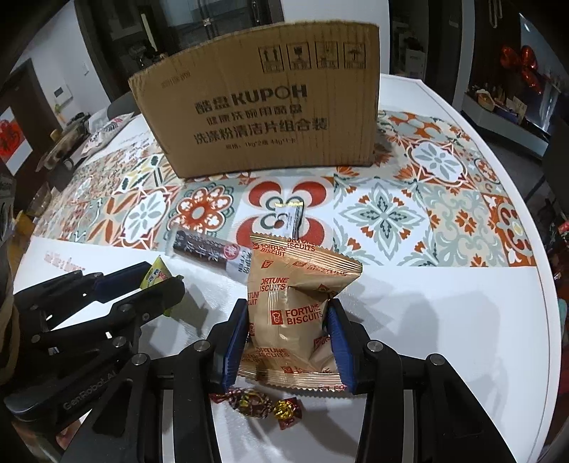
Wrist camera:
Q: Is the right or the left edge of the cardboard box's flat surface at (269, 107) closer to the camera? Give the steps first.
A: Normal (right, down, forward): [-0.09, 0.83, -0.55]
Result: Right.
